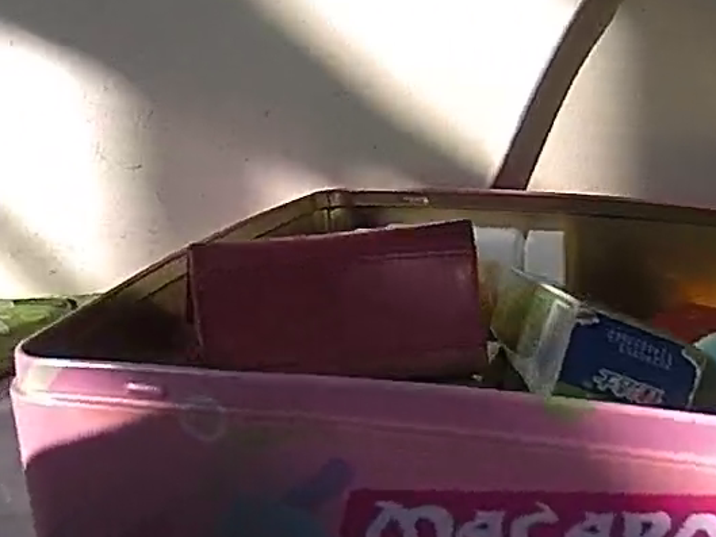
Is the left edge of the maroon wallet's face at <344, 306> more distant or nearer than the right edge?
nearer

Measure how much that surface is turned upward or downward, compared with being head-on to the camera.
1° up

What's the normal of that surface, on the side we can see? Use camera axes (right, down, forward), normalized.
(0.24, -0.06, -0.97)

